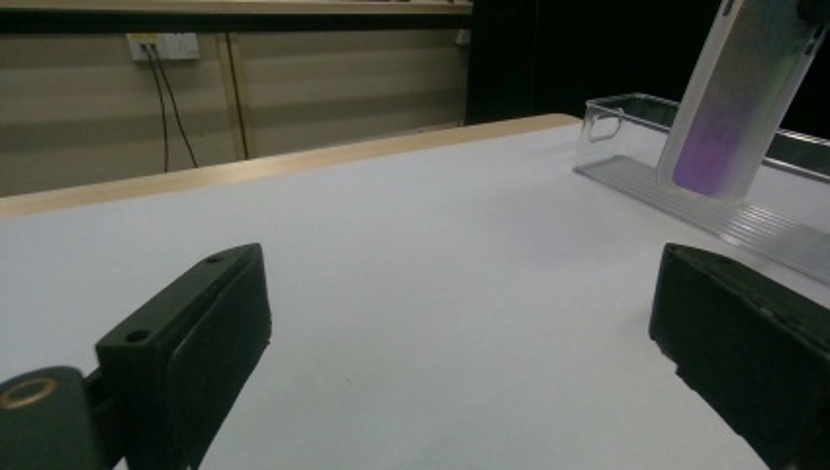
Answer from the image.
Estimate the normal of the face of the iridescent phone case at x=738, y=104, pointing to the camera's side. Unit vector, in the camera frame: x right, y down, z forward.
(0.28, 0.34, -0.90)
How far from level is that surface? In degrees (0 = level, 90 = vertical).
77°.
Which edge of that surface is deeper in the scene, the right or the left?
The right edge.
